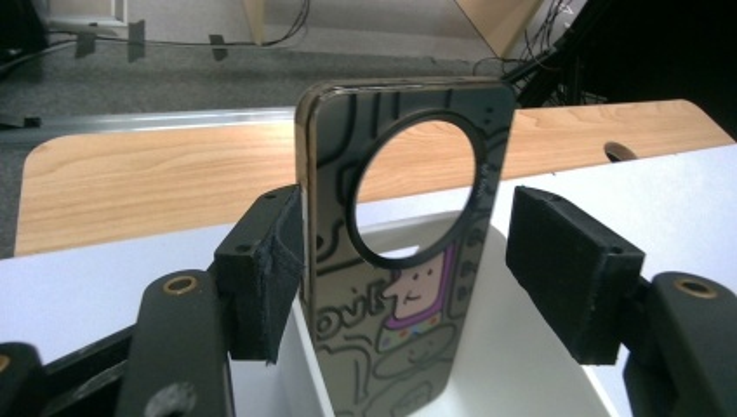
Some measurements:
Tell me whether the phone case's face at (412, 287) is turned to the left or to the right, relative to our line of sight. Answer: Right
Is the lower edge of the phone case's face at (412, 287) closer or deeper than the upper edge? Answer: Deeper
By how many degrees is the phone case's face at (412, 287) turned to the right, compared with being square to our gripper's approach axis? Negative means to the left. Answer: 31
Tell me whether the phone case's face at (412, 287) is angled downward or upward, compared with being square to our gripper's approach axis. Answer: Down
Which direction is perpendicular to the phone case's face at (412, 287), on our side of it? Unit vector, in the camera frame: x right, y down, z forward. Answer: [0.51, 0.43, -0.75]
